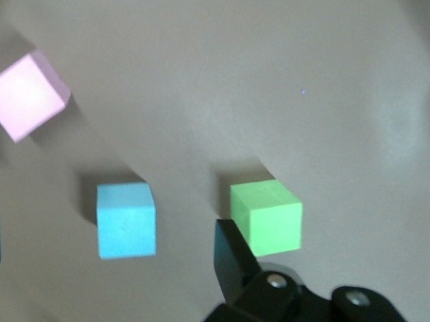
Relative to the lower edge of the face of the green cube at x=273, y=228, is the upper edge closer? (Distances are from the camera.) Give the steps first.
Normal (right, down, forward): [0.29, 0.38, -0.88]
Result: yes
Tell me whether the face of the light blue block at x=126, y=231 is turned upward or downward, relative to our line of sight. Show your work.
Normal (right, down, forward): [0.30, 0.36, -0.89]
Result: down
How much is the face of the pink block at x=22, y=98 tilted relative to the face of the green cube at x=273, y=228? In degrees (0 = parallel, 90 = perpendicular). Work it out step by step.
Normal (right, down, forward): [0.30, 0.36, -0.88]
Other normal: [0.29, 0.38, -0.88]
Result: 1°
